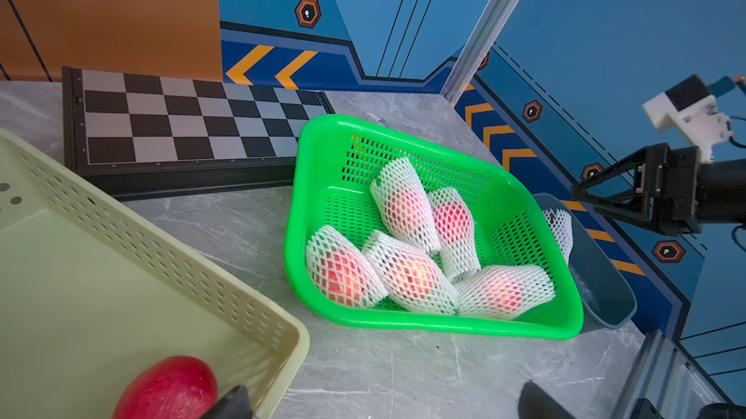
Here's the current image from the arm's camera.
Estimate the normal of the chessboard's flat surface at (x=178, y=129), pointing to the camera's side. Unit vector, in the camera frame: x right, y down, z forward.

(0.35, -0.62, -0.71)

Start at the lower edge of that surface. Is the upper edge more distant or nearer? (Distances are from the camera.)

more distant

